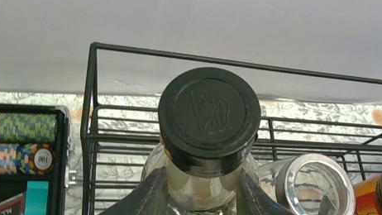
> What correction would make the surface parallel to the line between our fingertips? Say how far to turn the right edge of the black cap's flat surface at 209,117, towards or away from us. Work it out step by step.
Normal (right, down, forward): [-0.01, -0.50, -0.87]
Line between the fingertips: [1.00, 0.00, -0.05]
Result: Turn it 2° towards us.
